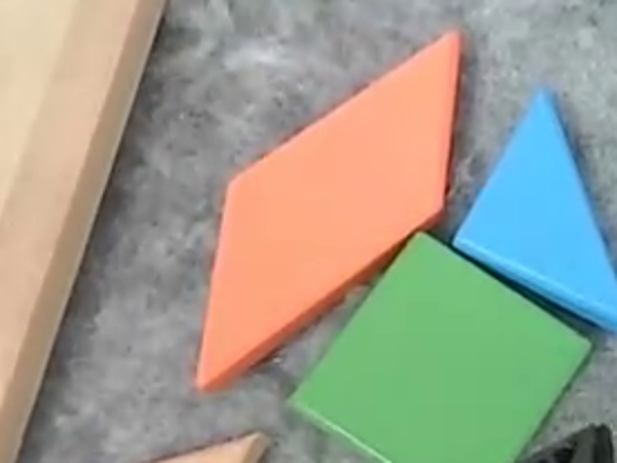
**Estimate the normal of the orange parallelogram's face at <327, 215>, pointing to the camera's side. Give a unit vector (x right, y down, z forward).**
x=-0.18, y=-0.33, z=-0.92

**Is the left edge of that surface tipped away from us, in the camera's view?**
yes

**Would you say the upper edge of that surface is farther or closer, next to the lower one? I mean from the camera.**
farther

